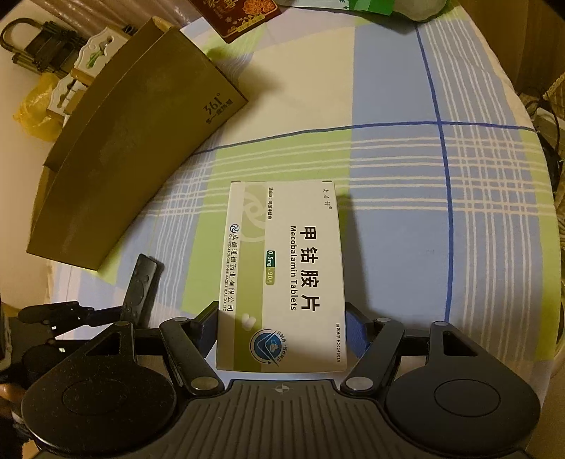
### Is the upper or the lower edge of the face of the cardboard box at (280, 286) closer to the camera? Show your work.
Normal (right, down, forward): [-0.04, -0.42, -0.91]
Result: Lower.

